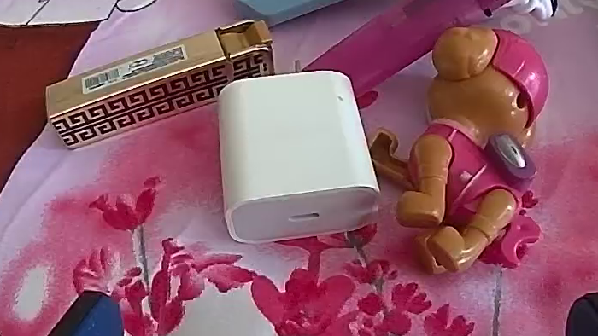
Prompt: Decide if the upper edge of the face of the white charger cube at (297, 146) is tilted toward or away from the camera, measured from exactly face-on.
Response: away

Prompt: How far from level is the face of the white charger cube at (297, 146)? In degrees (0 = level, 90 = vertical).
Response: 1°

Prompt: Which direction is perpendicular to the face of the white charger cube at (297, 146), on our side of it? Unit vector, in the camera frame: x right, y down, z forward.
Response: (-0.03, -0.52, -0.86)

